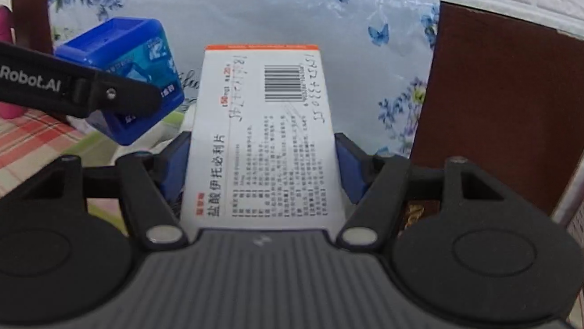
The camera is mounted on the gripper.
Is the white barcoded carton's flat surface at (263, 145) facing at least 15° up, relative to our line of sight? yes
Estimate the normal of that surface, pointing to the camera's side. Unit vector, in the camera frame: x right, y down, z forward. (0.03, -0.45, -0.89)
